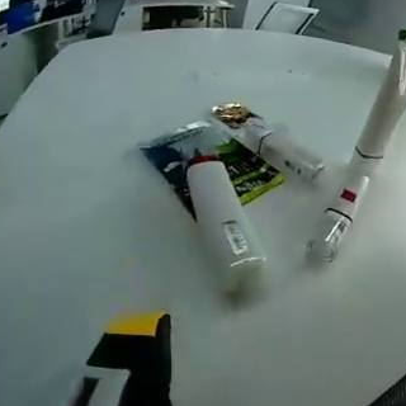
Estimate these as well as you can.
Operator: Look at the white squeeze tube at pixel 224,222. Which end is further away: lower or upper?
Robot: Upper.
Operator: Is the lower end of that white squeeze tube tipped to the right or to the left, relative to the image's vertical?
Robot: Right.
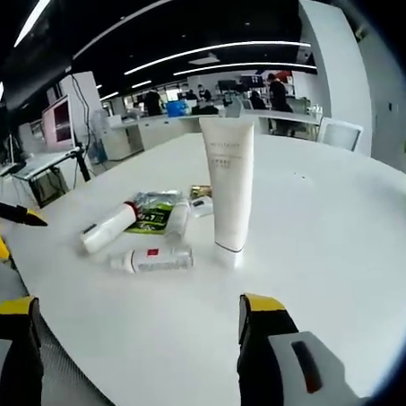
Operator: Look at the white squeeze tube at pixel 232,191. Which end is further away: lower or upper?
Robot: Lower.
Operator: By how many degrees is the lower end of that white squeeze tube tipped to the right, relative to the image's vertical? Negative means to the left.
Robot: 1
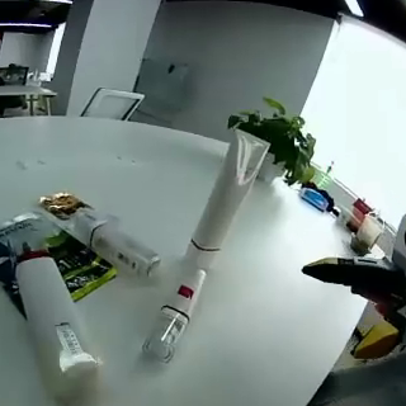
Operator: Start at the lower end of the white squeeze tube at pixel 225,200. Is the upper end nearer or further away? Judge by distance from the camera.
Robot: Nearer.
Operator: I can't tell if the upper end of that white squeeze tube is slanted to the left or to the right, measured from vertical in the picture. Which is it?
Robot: Right.
